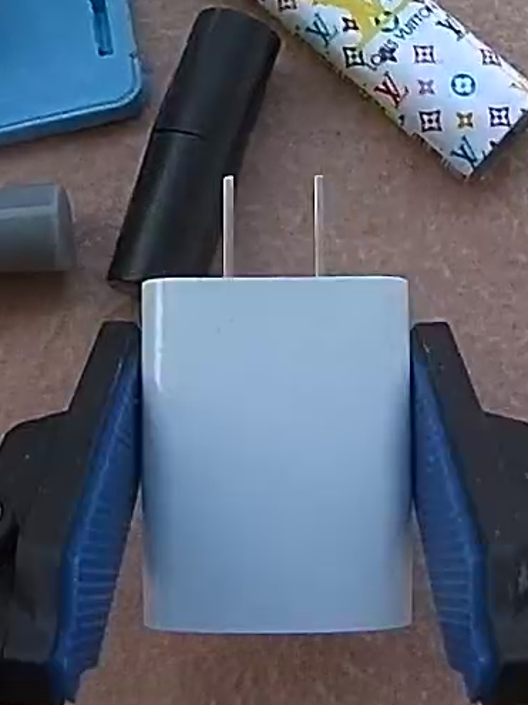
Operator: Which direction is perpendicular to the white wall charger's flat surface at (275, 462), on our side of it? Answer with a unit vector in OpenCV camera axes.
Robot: (-0.01, -0.09, -1.00)
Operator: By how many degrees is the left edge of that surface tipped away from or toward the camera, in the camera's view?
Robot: 0°.
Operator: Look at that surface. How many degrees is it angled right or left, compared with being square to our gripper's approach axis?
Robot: 0°.
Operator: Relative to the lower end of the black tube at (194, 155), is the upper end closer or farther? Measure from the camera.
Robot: Farther.
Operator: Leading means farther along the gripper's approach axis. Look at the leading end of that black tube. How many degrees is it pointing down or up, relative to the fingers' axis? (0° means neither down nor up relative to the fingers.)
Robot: Up by 54°.
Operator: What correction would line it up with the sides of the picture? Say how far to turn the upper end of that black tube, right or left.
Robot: Turn it left by 20°.
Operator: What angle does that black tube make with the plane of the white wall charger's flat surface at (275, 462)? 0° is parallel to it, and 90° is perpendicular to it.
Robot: 1°.
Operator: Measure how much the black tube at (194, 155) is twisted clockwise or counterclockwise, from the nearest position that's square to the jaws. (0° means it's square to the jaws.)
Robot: Clockwise by 21°.
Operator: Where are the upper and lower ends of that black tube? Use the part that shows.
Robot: (246, 12) and (143, 298)
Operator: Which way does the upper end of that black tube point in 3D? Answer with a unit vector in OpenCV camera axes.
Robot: (0.30, -0.95, 0.10)
